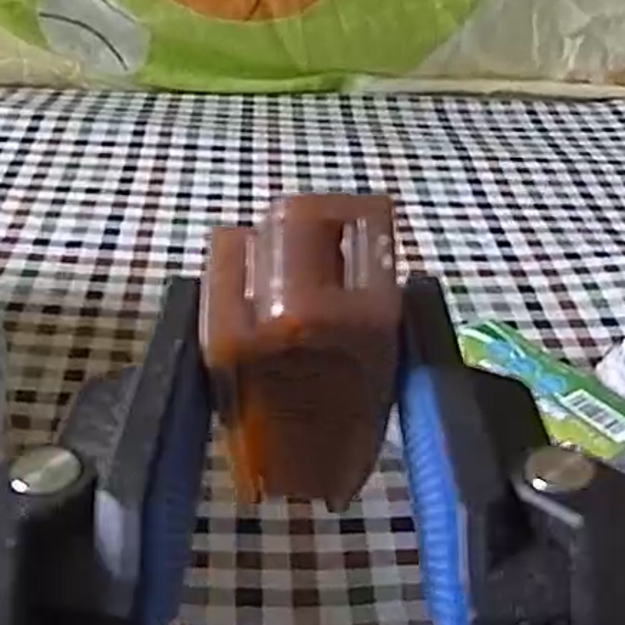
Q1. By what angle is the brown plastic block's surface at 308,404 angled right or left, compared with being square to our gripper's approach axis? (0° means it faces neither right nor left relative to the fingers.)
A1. 0 degrees

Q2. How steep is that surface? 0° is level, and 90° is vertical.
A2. 83 degrees

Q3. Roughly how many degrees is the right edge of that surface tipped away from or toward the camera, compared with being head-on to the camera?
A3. Away from the camera by 1 degree

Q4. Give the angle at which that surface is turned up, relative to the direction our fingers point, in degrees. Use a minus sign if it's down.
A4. -12

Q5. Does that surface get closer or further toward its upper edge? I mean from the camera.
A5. Closer

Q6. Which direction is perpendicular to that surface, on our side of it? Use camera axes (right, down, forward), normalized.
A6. x=0.02, y=0.67, z=-0.74

